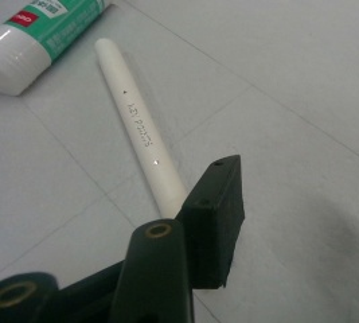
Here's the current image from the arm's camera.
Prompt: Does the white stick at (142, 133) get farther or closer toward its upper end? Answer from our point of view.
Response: Farther.

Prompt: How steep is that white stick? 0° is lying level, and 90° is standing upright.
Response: 0 degrees.

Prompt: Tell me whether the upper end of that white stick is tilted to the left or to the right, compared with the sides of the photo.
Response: Left.

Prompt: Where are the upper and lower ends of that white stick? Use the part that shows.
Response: (101, 38) and (179, 215)

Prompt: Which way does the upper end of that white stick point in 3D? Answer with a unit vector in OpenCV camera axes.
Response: [-0.34, -0.74, 0.58]

